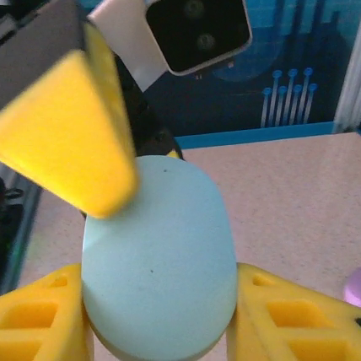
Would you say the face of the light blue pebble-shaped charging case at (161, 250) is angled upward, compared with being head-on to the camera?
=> yes
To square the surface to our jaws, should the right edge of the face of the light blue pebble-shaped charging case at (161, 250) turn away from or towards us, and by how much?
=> turn it 3 degrees towards us
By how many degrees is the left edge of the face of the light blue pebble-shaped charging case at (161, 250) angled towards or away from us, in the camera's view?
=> 3 degrees towards
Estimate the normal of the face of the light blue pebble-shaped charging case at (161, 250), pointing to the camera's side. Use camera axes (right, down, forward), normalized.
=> [0.10, -0.55, -0.83]
